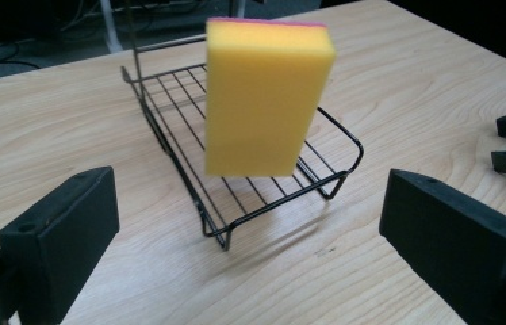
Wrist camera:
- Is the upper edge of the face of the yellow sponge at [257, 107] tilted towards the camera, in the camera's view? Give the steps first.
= Normal (right, down, forward): x=0.03, y=0.75, z=-0.66
Result: yep
